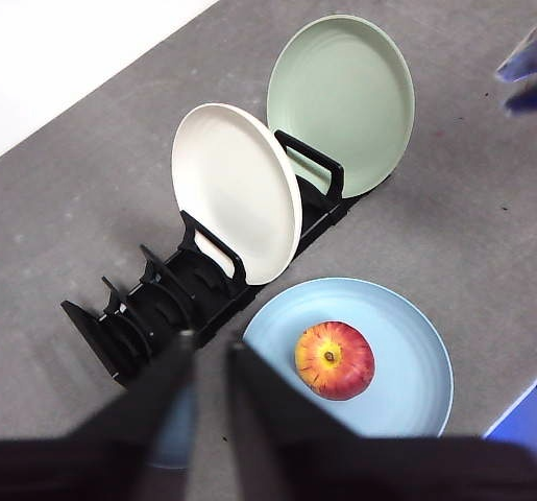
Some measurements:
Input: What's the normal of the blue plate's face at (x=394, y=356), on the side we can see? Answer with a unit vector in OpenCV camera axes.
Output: [-0.20, -0.52, -0.83]
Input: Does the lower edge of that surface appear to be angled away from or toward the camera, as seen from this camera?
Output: Toward the camera.
